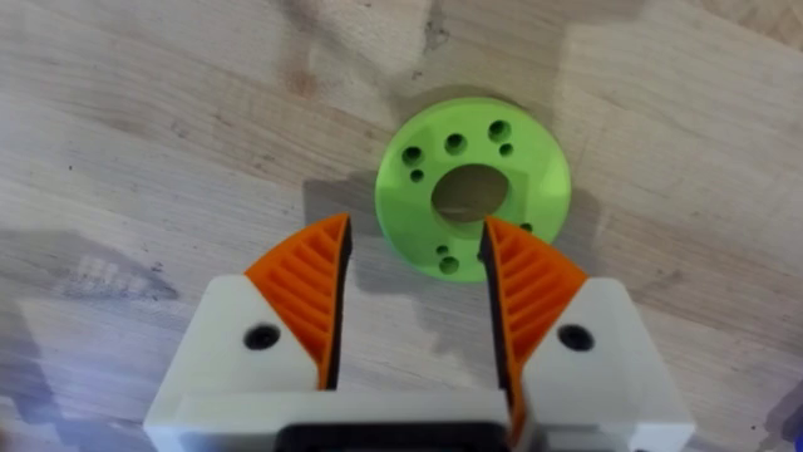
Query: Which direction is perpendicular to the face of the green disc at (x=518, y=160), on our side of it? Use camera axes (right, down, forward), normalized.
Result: x=-0.02, y=0.42, z=-0.91
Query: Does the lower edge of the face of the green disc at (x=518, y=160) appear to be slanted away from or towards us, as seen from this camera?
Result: away
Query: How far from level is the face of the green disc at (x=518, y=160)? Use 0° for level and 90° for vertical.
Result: 1°
